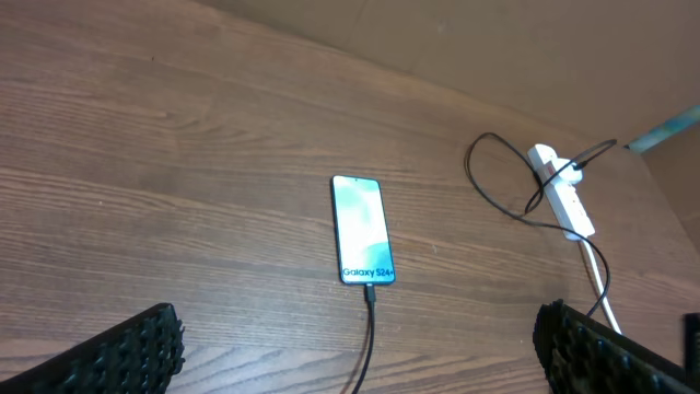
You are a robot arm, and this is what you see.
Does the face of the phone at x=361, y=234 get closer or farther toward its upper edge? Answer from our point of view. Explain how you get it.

Normal (right, down, forward): [0.36, -0.49, -0.79]
Result: farther

